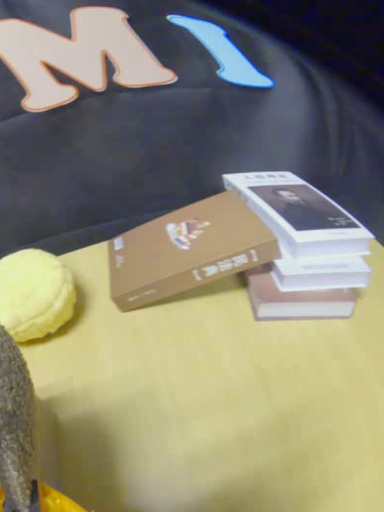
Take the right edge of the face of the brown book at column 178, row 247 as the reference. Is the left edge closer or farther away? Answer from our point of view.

Farther away.

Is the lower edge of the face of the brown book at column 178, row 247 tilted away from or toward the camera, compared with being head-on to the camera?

Toward.

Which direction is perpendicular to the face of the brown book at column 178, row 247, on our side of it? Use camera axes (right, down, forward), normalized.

x=-0.36, y=-0.70, z=-0.62

